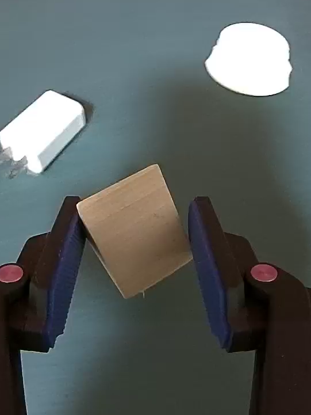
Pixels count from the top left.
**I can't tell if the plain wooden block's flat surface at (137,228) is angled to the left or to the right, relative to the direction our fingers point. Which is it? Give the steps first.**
Normal (right, down, forward): (0.31, 0.13, -0.94)
Fingers: (-0.05, -0.51, 0.86)
Result: right

